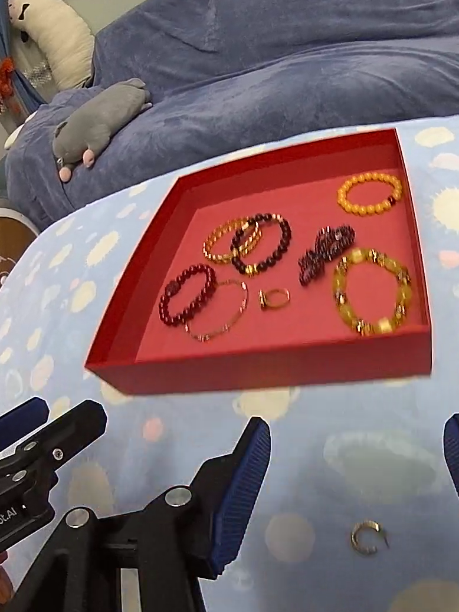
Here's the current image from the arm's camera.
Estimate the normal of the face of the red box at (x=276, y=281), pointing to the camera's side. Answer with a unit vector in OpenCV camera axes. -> (-0.45, -0.60, -0.66)
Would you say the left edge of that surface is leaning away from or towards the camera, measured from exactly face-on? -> away
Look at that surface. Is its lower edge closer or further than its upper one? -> closer
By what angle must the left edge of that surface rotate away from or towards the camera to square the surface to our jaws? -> turn it 11 deg towards the camera
